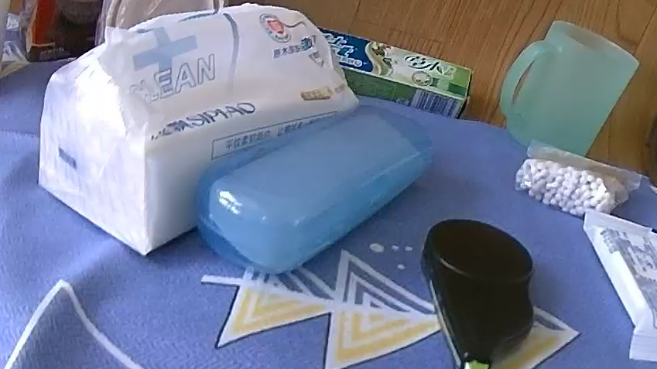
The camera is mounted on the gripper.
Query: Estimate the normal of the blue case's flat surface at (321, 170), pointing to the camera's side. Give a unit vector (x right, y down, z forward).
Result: (0.38, -0.77, -0.52)
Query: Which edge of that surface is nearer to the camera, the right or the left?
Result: The left edge.
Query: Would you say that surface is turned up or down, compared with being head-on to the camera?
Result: Up.
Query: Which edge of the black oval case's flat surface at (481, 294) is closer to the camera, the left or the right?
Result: The left edge.
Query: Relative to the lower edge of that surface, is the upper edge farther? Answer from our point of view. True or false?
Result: True.
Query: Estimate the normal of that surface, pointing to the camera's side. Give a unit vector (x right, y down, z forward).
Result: (0.18, -0.85, -0.50)
